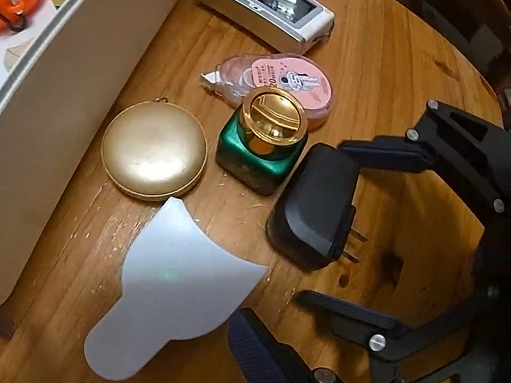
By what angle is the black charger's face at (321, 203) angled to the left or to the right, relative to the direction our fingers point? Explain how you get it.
Normal (right, down, forward): (0.21, -0.34, -0.92)
Fingers: (-0.47, -0.17, 0.87)
Result: left by 17°
